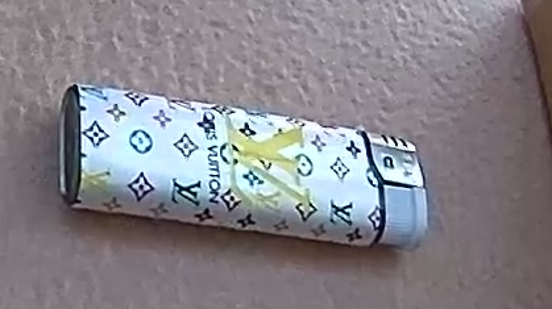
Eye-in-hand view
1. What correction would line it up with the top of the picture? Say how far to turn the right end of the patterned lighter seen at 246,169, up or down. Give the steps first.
Ends: right 429,203; left 58,141
Result: Turn it up by 9 degrees
